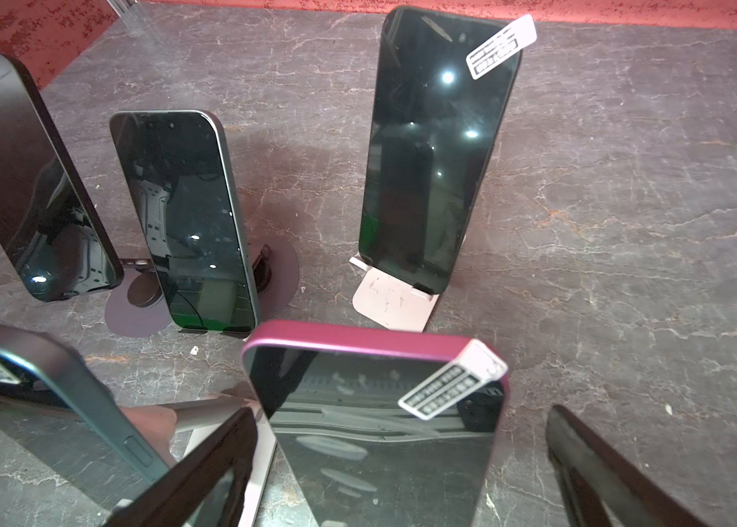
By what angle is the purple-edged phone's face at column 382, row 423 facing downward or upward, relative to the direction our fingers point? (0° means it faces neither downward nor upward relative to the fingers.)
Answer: Downward by 7°.
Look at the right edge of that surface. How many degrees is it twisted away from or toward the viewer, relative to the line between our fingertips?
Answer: Toward the viewer by 7°.
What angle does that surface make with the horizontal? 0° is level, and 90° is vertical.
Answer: 60°.
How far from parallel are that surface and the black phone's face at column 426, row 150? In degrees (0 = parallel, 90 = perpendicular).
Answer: 19°.
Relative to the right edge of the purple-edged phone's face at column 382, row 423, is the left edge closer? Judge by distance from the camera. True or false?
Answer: False.
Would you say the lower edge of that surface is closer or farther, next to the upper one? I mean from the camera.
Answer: Farther.
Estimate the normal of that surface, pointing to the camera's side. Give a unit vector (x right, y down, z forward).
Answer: (-0.21, 0.56, -0.80)
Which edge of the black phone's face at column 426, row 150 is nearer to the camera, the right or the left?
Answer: The right edge.
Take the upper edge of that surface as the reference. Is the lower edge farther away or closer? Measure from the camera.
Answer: Farther away.
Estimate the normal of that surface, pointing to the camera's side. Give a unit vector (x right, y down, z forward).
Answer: (-0.52, 0.45, -0.73)
